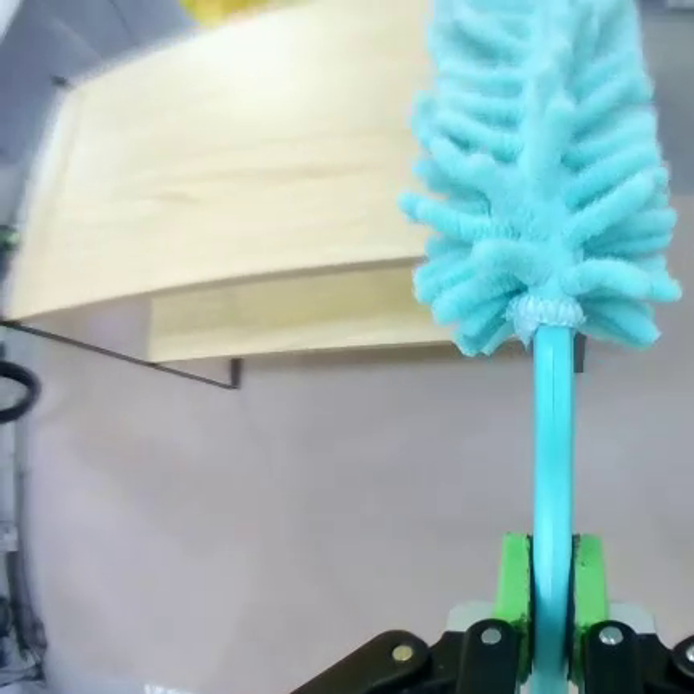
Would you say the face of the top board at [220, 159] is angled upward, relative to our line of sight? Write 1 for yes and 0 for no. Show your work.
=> Normal (right, down, forward): [-0.35, -0.20, -0.91]
Result: 1
